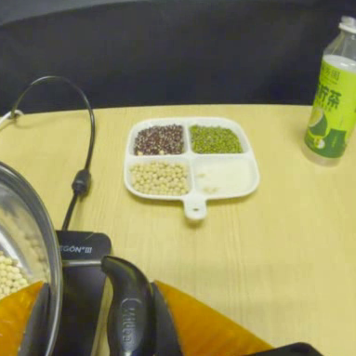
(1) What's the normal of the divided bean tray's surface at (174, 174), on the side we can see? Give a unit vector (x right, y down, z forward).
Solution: [0.01, -0.69, -0.72]
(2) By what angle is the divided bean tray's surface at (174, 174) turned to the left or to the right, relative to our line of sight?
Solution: 0 degrees.
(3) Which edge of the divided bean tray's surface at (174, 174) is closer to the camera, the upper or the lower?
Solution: Lower.
